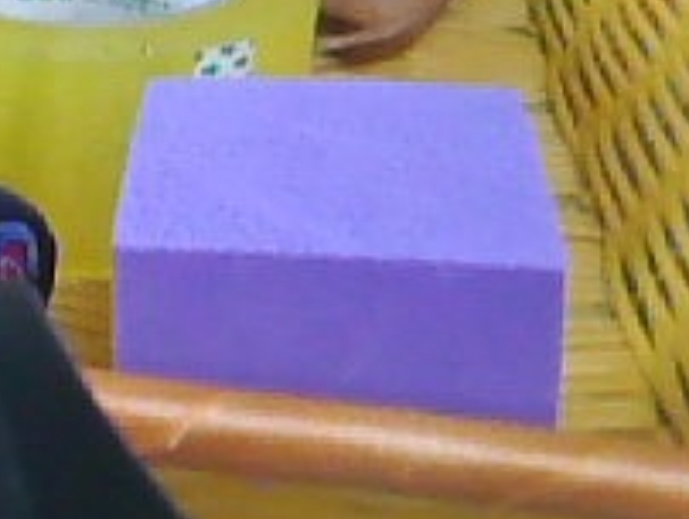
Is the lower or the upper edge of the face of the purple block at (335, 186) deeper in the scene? The upper edge.
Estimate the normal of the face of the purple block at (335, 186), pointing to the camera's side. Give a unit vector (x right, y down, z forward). (0.07, -0.85, -0.52)
